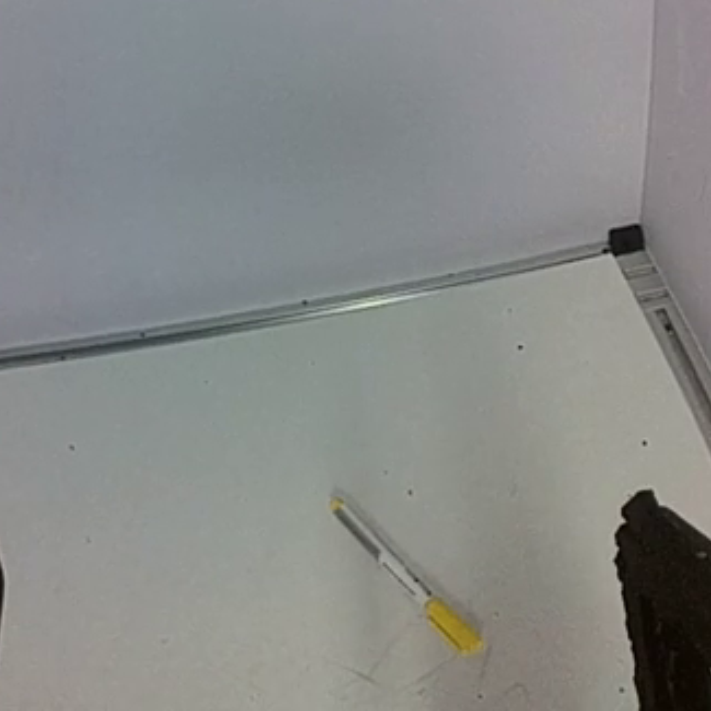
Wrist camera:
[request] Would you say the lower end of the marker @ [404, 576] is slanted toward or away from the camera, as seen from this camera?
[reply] Toward the camera.
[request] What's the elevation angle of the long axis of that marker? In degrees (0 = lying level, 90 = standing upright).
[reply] 2°.
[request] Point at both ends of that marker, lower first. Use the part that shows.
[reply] [477, 653] and [332, 498]
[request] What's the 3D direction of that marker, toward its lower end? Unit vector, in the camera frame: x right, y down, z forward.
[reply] (0.58, 0.53, -0.62)
